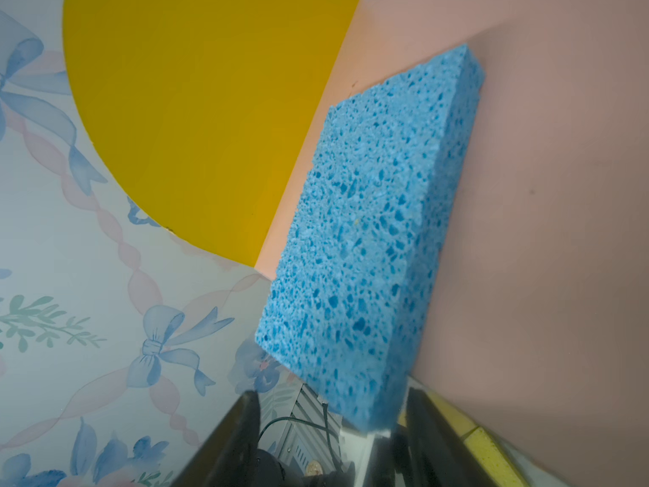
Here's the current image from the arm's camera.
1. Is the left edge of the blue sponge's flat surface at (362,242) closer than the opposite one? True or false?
False.
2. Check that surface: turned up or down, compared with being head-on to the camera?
Up.
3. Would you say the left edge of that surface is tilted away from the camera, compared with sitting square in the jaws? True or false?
True.
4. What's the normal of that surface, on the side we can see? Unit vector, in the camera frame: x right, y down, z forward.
x=-0.72, y=-0.32, z=-0.62
